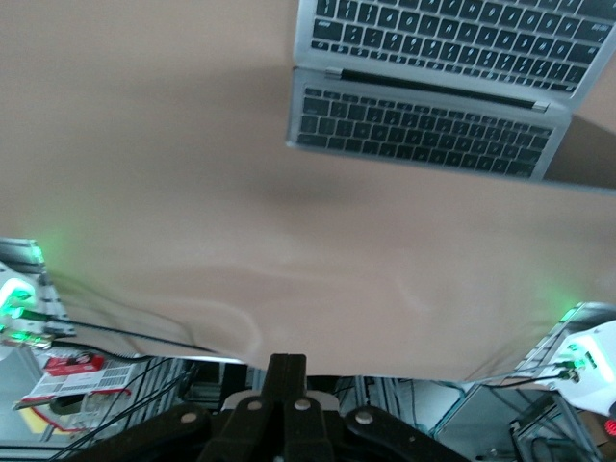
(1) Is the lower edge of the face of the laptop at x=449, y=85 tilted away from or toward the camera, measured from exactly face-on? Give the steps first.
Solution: Normal (right, down, forward): (0.01, 0.63, -0.77)
Result: Away
